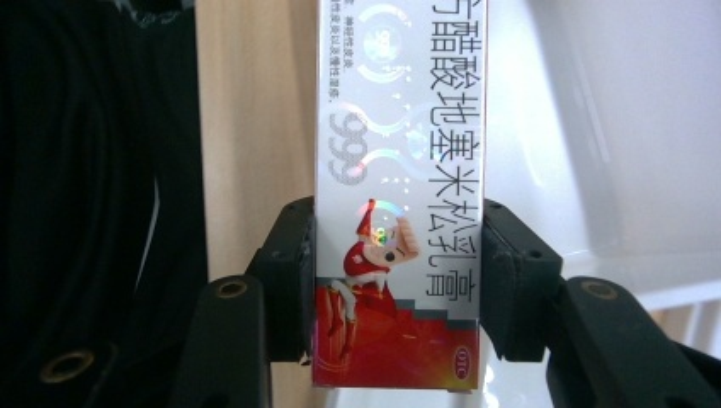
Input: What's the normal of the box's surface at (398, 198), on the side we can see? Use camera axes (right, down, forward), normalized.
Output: x=-0.05, y=-0.02, z=-1.00
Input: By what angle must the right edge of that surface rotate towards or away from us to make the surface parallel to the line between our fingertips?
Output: Turn it 3° away from us
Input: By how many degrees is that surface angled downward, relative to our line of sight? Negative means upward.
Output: -2
